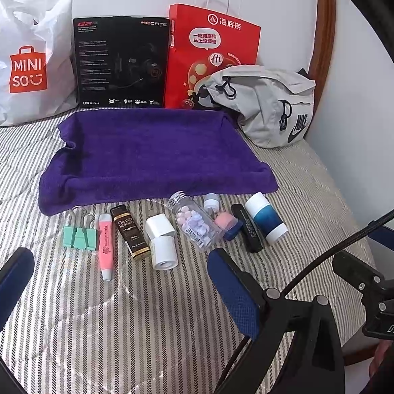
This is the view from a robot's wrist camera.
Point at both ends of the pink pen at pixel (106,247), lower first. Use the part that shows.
(108,281) and (104,213)
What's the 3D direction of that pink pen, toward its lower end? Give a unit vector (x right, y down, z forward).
(0.30, 0.78, -0.55)
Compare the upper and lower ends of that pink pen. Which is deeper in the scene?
Upper
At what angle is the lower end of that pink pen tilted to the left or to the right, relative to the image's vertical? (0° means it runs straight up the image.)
Right by 3°
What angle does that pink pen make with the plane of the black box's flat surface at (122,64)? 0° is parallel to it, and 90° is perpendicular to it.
85°
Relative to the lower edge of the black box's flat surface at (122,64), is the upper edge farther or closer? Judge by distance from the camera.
Closer
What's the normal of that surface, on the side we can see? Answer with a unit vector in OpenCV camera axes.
(0.24, 0.76, -0.61)
